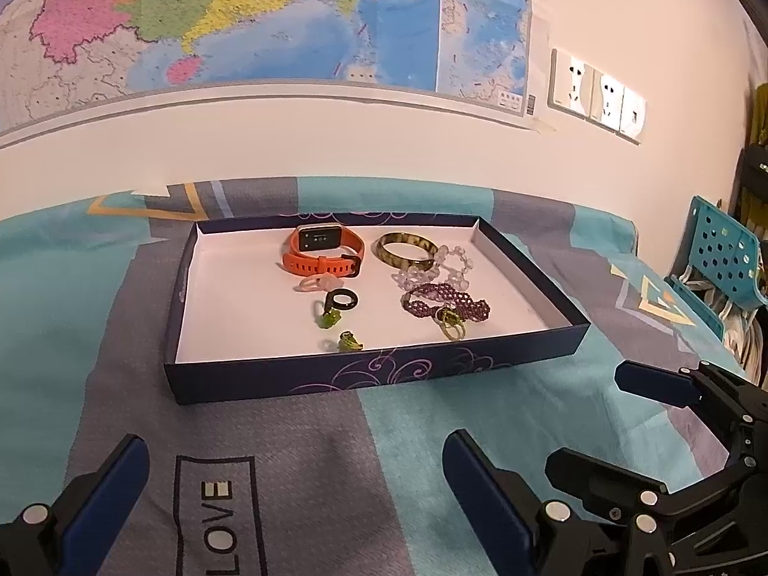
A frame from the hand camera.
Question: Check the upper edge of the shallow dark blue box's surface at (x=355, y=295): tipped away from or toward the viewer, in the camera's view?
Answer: away from the viewer

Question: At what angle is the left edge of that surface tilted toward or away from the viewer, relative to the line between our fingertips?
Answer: 0 degrees

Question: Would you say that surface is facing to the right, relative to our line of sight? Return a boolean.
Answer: true

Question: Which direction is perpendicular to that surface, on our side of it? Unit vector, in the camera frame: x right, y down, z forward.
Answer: [0.16, -0.82, -0.55]

